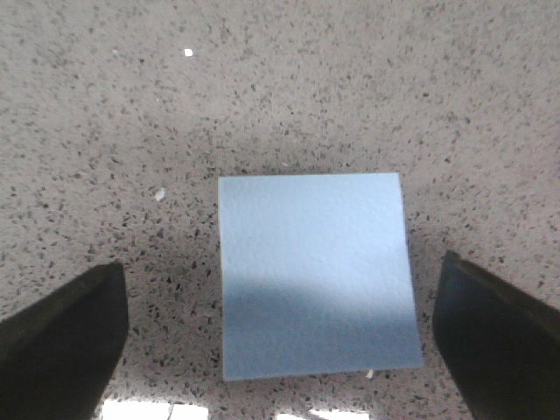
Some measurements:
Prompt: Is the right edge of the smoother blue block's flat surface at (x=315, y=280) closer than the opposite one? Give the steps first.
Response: Normal (right, down, forward): [0.08, -0.23, -0.97]
Result: No.

